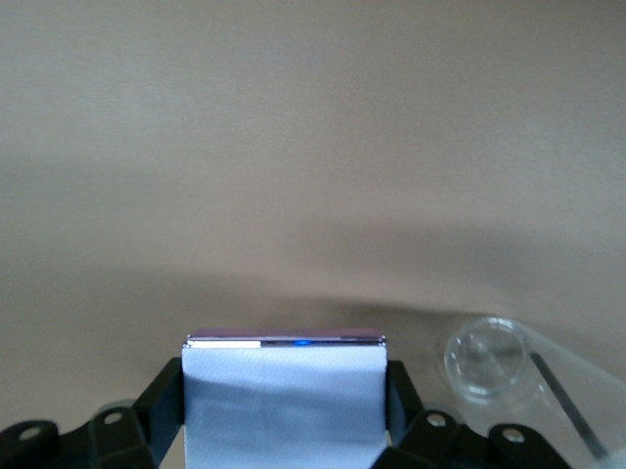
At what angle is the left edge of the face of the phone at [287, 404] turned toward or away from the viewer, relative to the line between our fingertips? Toward the viewer by 1 degree
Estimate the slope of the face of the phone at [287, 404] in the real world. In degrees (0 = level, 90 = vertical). 6 degrees
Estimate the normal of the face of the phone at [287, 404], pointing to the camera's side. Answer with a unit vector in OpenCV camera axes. [0.02, 0.06, -1.00]
